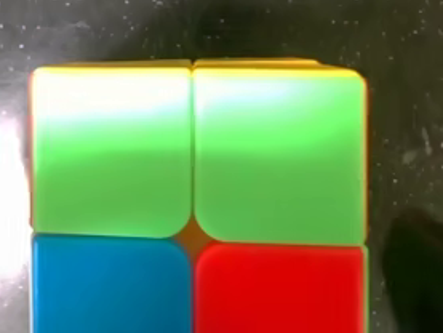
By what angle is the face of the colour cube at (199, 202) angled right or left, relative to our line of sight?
0°
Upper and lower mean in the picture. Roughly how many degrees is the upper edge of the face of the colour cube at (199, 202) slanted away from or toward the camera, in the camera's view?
Toward the camera by 16°
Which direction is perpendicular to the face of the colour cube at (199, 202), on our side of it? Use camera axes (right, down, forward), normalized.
(0.04, 0.21, -0.98)
